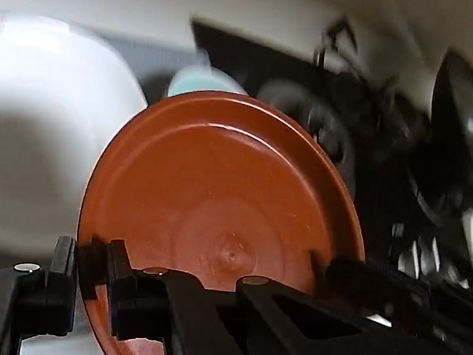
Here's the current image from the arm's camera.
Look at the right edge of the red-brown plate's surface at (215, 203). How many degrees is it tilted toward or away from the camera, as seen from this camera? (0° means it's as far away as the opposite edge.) 34 degrees away
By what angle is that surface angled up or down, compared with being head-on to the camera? 10 degrees up
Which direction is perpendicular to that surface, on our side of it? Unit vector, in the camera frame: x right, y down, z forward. [0.59, -0.20, -0.78]
